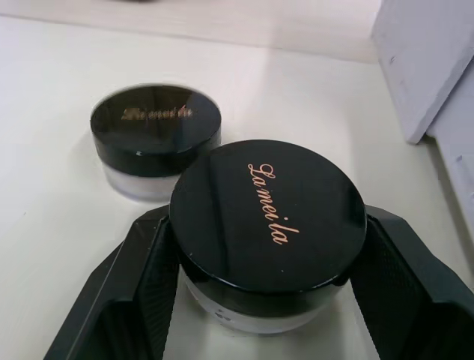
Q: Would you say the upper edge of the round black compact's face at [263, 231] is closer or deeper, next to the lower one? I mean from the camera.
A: Deeper
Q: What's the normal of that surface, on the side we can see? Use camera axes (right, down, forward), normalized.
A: x=0.04, y=-0.67, z=-0.74
